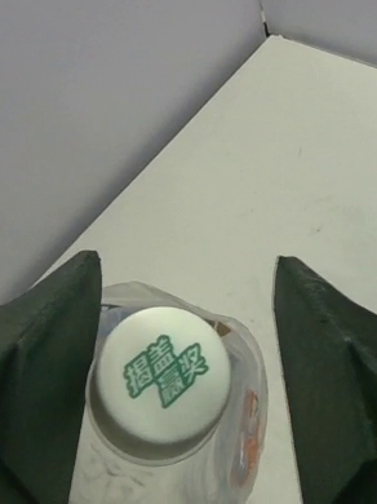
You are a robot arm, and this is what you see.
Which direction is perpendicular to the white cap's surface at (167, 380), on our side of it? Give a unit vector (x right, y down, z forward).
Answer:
(0.13, -0.27, -0.96)
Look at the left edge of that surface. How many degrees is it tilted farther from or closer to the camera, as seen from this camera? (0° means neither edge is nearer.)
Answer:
closer by 5°
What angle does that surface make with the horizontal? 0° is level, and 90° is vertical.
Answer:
28°
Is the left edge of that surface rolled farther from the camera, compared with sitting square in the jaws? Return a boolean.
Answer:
false
